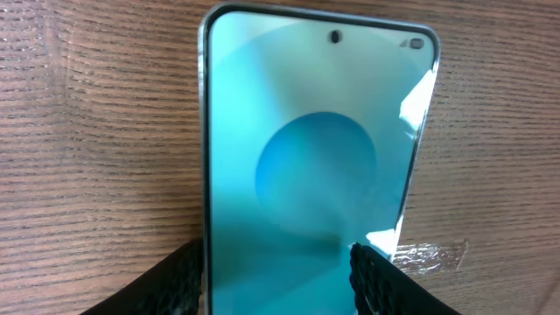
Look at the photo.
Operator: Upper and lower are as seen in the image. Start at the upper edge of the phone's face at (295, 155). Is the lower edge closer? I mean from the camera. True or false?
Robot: False
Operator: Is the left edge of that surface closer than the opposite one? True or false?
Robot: True
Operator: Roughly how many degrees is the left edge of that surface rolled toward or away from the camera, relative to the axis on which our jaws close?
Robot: Toward the camera by 14°
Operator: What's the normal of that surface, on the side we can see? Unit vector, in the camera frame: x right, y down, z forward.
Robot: (0.24, 0.31, -0.92)
